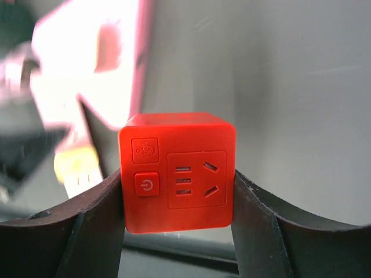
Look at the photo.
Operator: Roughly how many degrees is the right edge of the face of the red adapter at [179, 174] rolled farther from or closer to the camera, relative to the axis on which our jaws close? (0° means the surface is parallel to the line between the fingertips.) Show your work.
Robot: Normal (right, down, forward): (0.09, 0.20, -0.98)
Line between the fingertips: (1.00, 0.01, 0.01)
Result: 5° farther.
